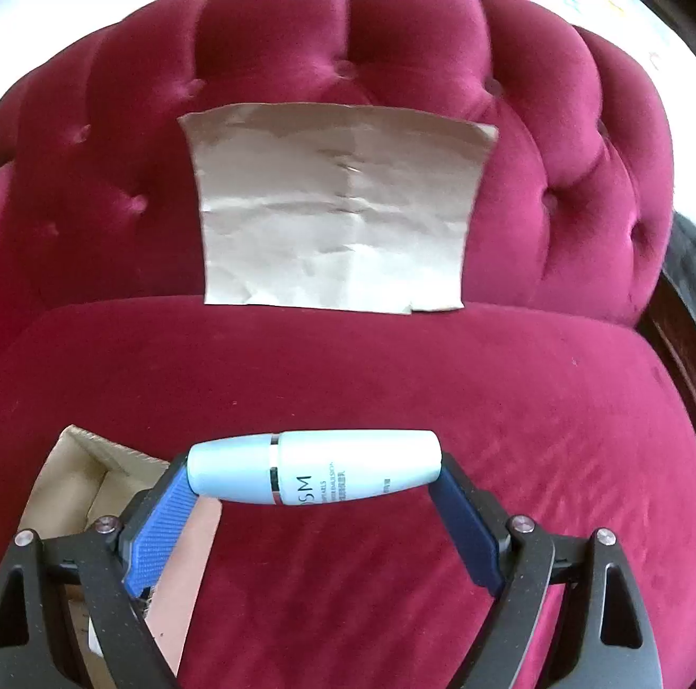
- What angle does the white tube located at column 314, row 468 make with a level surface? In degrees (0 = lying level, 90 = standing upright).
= 1°
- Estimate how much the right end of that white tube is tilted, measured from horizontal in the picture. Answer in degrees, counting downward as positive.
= -4
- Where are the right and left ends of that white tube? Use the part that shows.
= column 441, row 455 and column 187, row 471
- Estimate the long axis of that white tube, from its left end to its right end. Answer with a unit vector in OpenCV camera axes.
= x=0.99, y=-0.07, z=0.08
